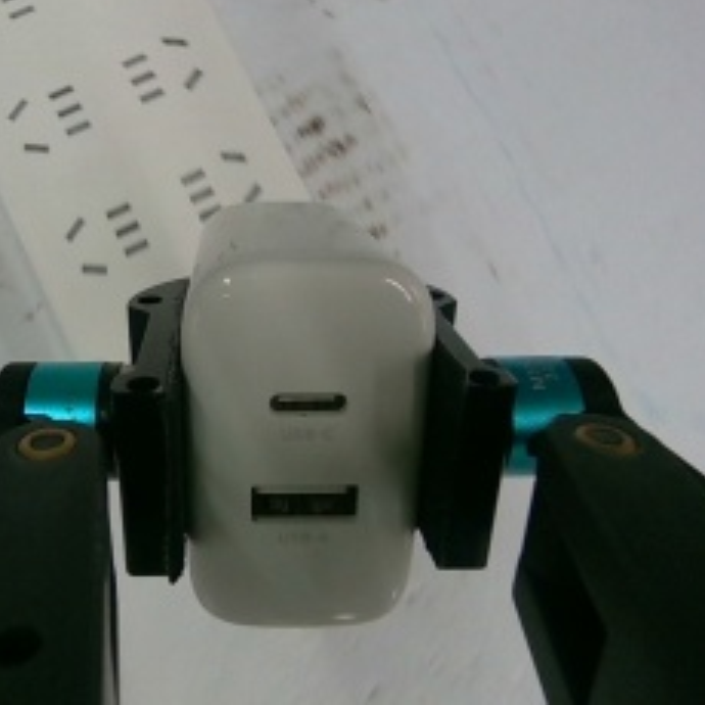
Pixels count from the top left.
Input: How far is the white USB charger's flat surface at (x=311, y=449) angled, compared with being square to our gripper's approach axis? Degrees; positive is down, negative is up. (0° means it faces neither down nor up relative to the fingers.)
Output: -4
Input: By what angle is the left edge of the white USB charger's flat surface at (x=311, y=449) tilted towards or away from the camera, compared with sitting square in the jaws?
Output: 0°
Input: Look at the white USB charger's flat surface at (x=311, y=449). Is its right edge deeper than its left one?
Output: yes
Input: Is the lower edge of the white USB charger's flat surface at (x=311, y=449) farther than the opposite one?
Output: yes
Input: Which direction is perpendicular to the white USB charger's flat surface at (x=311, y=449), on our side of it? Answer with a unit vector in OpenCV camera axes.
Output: [0.20, 0.27, -0.94]
